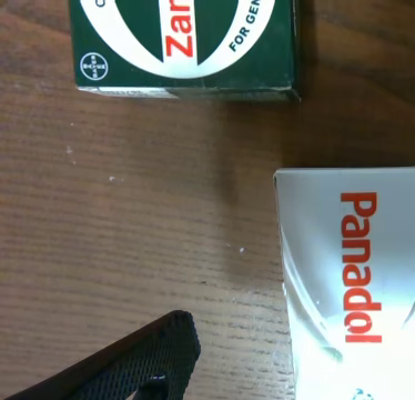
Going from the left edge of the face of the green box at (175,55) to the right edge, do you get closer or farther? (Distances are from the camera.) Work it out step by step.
Normal (right, down, forward): (-0.34, 0.19, -0.92)
Result: Closer.
